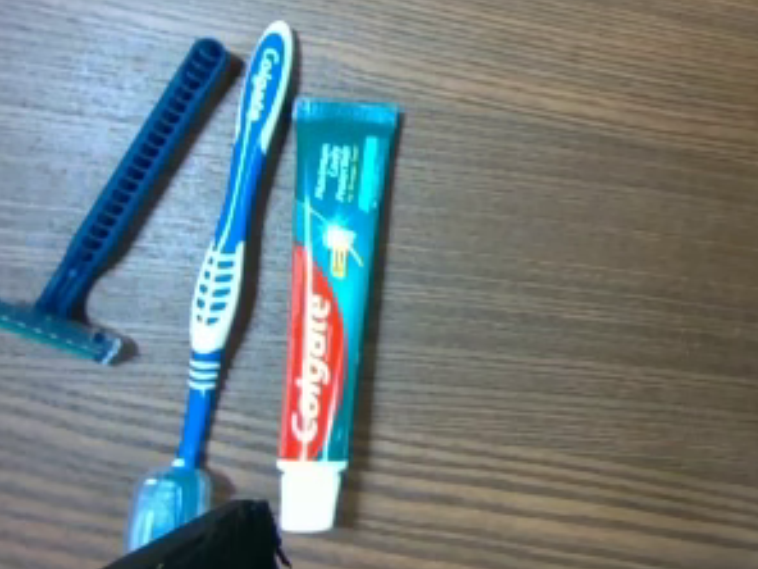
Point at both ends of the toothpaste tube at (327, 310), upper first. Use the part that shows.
(351, 100) and (302, 531)

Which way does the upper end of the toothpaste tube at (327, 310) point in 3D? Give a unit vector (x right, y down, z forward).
(0.09, -0.99, 0.14)

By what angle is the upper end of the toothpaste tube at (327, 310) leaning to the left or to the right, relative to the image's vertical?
6° right

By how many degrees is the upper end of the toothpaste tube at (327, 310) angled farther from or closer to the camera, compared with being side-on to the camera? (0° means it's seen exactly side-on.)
7° farther

